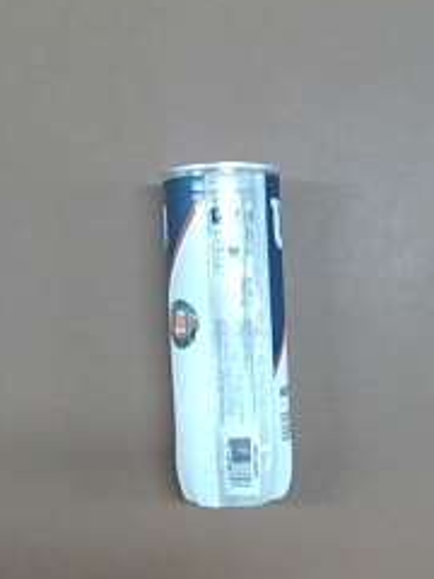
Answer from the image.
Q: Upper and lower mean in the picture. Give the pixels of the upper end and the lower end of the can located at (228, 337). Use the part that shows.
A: (216, 163) and (240, 506)
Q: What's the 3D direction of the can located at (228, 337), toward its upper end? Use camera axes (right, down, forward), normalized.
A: x=-0.07, y=-1.00, z=0.05
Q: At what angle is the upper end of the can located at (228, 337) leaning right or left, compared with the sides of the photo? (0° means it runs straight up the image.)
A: left by 4 degrees
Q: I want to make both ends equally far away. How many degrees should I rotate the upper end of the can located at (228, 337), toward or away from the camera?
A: 0 degrees
